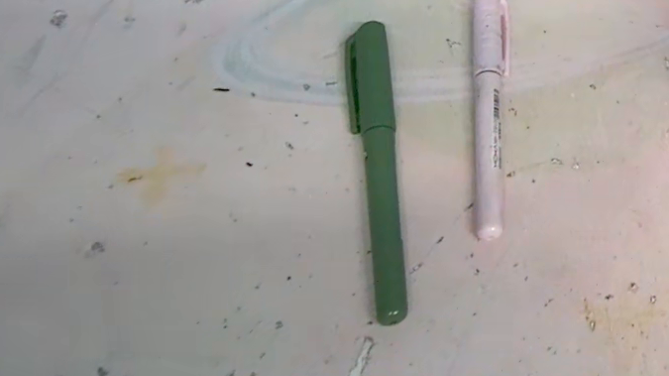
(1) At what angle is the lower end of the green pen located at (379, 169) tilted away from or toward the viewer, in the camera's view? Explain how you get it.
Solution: Ends: lower (396, 323); upper (363, 21)
Axis, upper to lower (right, down, forward): x=0.10, y=0.85, z=-0.51
Result: toward the viewer by 32°
